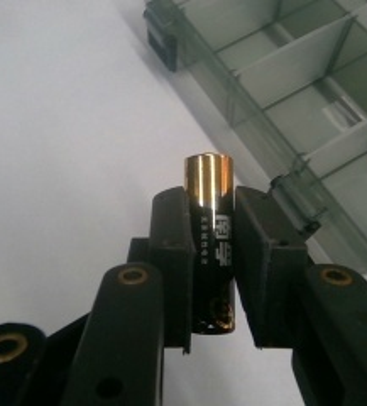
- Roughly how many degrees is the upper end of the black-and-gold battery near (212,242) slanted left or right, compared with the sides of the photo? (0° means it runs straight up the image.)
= 2 degrees left
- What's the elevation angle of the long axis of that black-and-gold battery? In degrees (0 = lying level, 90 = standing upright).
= 8 degrees
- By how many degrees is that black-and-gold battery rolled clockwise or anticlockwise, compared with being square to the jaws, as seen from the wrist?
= 1 degree anticlockwise
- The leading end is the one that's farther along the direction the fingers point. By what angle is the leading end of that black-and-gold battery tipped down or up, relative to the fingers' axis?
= 59 degrees up
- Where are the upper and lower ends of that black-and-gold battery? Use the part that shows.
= (209,154) and (215,334)
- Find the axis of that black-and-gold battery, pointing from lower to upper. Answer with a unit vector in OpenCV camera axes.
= (-0.02, -0.98, 0.22)
